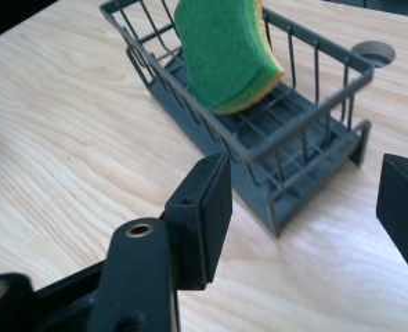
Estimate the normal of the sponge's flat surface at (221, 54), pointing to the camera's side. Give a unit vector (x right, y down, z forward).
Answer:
(-0.79, 0.12, -0.61)
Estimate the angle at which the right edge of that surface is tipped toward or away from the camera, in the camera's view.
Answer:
toward by 49°
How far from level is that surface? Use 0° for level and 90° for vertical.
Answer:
49°
